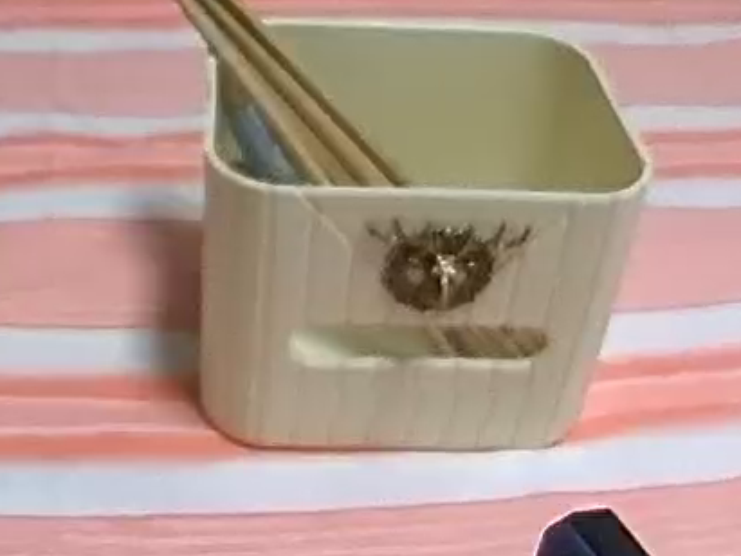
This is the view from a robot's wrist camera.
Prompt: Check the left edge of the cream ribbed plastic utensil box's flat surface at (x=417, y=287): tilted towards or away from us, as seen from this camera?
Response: towards

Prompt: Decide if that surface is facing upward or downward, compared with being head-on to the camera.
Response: down

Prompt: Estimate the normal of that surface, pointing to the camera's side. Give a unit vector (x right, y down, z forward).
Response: (0.09, 0.63, -0.78)

